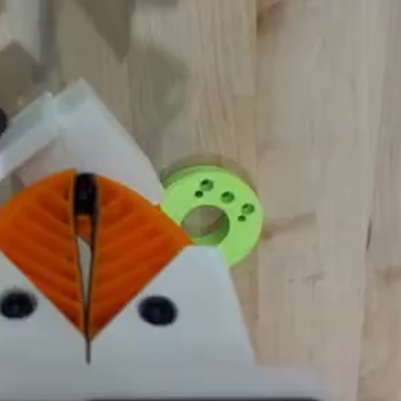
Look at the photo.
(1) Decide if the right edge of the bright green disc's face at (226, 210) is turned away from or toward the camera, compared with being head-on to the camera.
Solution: Away from the camera.
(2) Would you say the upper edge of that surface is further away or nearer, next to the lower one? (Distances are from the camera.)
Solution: Nearer.
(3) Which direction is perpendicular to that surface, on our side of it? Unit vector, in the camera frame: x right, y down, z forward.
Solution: [0.26, 0.44, -0.86]
